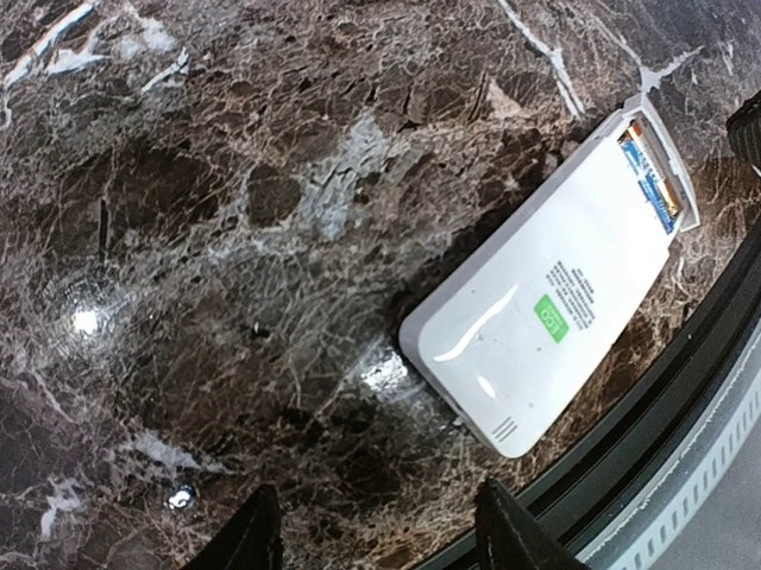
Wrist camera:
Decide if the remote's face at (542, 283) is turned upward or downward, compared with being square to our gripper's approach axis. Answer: up
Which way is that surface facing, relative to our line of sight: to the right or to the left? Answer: right
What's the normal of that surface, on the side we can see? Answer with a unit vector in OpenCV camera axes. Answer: x=0.28, y=-0.02, z=-0.96
